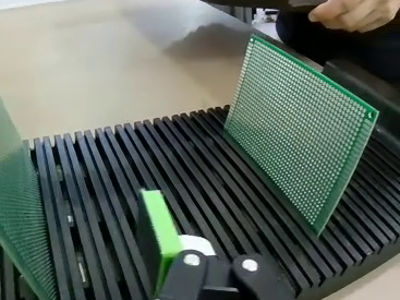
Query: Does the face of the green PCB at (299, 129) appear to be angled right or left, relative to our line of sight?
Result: left
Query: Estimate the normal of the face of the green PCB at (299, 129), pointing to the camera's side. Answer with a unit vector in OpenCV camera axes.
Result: [-0.85, -0.01, -0.52]
